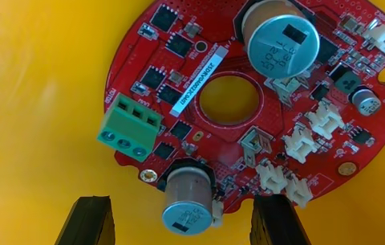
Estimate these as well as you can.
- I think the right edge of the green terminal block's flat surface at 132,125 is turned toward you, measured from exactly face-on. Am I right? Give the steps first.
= Normal (right, down, forward): [0.55, -0.50, -0.67]
Result: no
